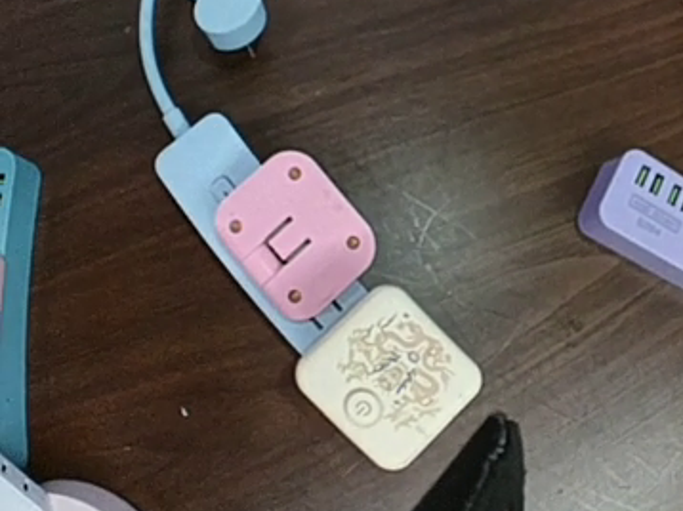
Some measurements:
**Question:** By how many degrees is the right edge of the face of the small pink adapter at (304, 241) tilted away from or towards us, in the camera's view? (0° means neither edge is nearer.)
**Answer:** Towards by 5°.

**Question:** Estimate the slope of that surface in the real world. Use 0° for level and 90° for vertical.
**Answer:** 6°.

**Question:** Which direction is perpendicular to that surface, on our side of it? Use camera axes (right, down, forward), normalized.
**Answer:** x=-0.03, y=0.00, z=-1.00

